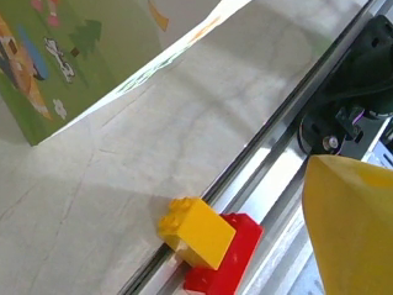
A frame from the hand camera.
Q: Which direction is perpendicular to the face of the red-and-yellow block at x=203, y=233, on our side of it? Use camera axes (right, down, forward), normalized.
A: (0.46, -0.16, -0.87)
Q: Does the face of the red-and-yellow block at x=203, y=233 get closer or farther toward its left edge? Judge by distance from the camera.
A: closer
